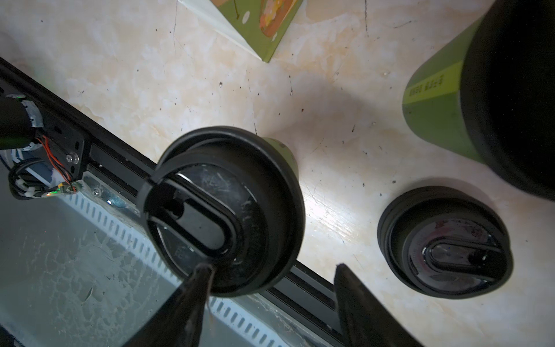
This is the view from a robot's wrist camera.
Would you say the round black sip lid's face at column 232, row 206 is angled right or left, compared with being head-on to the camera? Left
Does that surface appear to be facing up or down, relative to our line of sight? Down
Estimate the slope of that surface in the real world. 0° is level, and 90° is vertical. 2 degrees
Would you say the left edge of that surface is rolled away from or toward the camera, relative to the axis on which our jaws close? Away
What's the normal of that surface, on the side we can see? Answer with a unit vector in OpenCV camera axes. x=-0.17, y=0.25, z=-0.95
